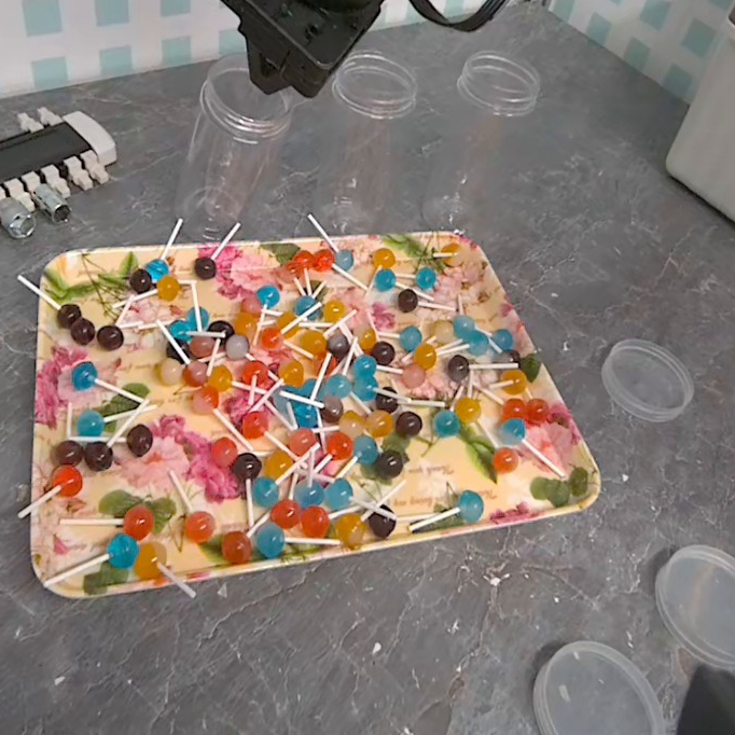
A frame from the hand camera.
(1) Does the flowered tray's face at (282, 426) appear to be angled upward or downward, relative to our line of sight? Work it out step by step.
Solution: Normal (right, down, forward): [0.18, -0.64, -0.74]
Result: up
